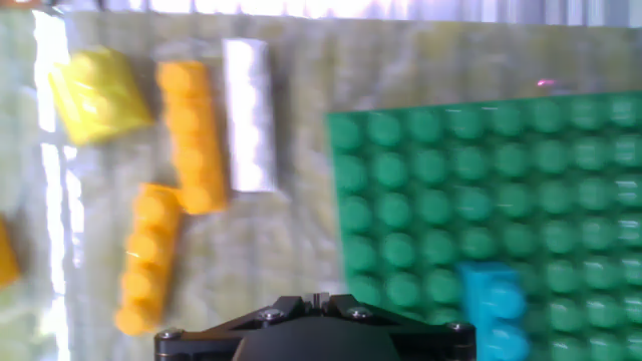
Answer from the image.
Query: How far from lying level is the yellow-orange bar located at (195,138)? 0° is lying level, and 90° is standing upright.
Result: 2°
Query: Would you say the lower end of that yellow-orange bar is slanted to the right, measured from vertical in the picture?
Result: yes
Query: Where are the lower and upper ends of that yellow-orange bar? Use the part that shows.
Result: (209,212) and (180,61)
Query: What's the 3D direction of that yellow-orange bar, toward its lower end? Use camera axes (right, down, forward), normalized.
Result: (0.15, 0.98, 0.12)
